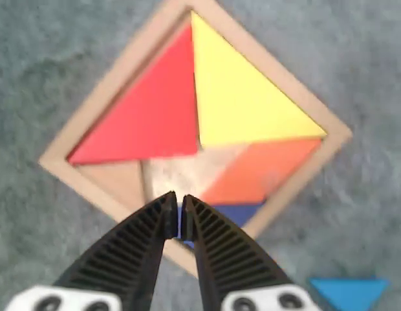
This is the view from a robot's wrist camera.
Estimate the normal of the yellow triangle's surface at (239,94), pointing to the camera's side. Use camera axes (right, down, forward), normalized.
(0.08, 0.20, -0.98)

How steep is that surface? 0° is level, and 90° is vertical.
2°

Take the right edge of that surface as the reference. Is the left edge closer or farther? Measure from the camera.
closer

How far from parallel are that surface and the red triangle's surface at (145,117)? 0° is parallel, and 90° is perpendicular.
2°

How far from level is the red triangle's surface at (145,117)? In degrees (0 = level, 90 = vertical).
1°

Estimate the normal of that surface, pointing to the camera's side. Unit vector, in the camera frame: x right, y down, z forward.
(0.05, 0.21, -0.98)

